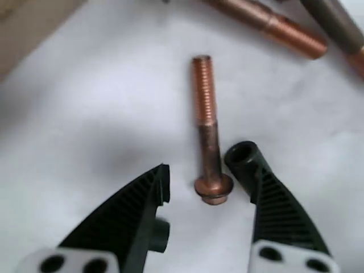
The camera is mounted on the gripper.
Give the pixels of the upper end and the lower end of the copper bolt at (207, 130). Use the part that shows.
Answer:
(200, 55) and (215, 205)
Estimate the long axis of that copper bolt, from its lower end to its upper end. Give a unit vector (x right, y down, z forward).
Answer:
[-0.13, -0.91, -0.38]
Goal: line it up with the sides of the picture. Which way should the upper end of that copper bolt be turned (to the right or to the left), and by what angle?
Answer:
Turn it 6° to the right.
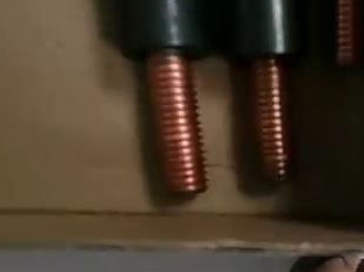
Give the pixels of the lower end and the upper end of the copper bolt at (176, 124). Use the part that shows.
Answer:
(185, 193) and (167, 51)
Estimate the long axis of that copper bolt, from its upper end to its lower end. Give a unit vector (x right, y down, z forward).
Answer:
[0.09, 0.99, -0.08]
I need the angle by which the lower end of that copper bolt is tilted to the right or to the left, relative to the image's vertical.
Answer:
7° to the right.
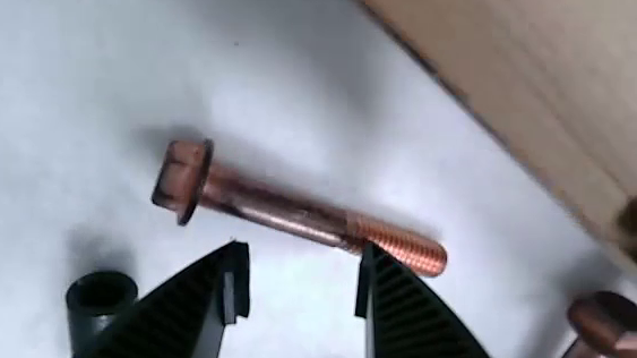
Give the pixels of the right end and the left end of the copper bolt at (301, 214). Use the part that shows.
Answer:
(448, 260) and (159, 170)
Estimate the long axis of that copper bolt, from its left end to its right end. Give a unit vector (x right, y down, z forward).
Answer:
[0.91, 0.30, 0.27]
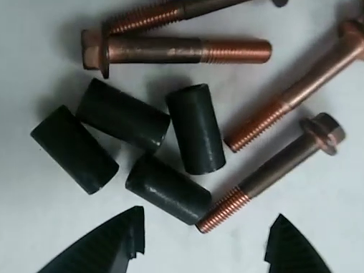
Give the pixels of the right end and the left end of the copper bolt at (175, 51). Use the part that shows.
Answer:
(271, 51) and (81, 50)
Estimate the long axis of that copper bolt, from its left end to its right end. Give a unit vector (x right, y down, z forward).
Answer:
[0.97, -0.03, 0.23]
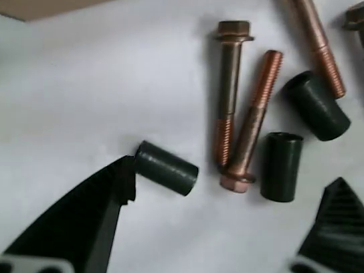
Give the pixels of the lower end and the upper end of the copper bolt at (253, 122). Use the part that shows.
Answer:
(231, 190) and (276, 51)
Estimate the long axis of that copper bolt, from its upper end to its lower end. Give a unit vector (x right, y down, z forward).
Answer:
[-0.29, 0.95, 0.09]
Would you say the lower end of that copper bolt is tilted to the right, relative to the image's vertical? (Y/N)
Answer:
N
